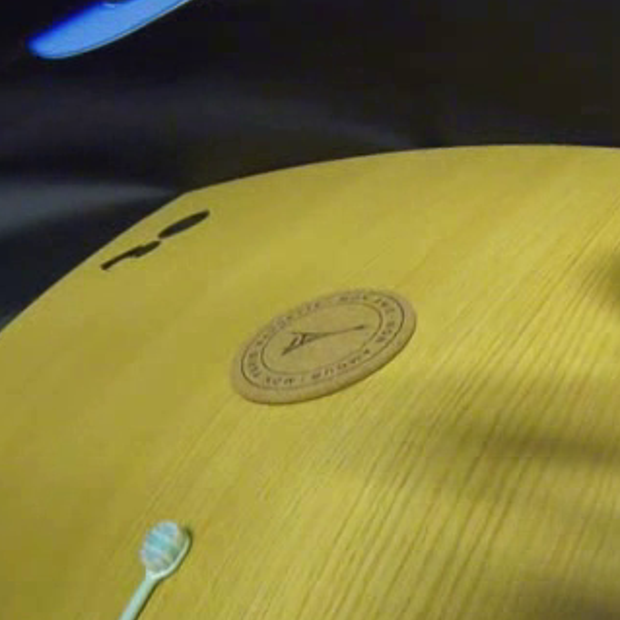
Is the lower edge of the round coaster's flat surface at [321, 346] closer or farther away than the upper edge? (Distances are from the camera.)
closer
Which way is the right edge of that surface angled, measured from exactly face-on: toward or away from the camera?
toward the camera
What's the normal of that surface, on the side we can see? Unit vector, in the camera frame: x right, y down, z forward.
[-0.37, -0.81, -0.47]
